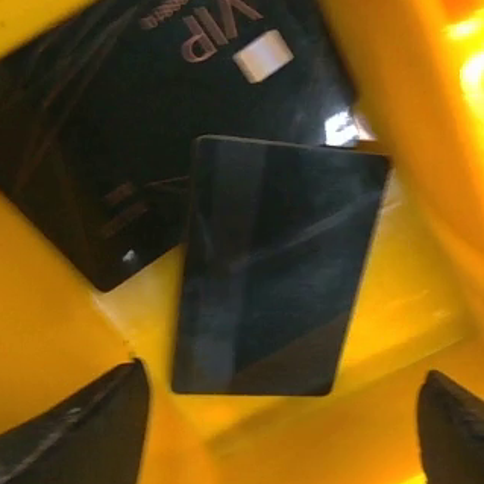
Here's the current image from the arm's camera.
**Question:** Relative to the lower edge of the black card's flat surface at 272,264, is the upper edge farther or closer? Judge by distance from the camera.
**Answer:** Closer.

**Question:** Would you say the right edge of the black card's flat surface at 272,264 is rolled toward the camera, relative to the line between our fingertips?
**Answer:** No.

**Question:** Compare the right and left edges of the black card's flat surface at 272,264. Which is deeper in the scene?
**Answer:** The right edge.

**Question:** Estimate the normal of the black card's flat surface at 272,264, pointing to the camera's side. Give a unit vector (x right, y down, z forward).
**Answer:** (0.09, 0.43, -0.90)

